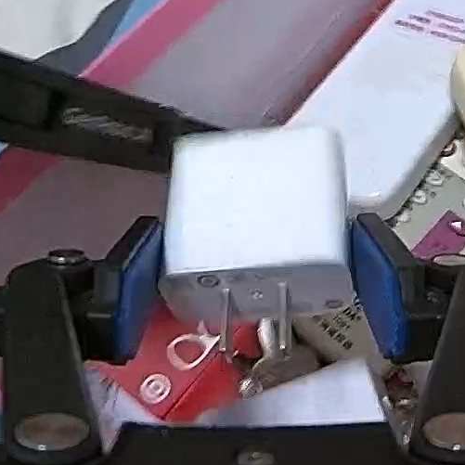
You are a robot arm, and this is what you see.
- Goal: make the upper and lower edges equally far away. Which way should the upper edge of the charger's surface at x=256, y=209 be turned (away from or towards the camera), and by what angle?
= turn it towards the camera by 36°
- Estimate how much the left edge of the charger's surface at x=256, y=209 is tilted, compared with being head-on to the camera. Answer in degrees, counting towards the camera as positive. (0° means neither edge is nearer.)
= -8
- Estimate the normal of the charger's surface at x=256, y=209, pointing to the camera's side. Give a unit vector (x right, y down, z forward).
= [-0.14, -0.55, -0.82]
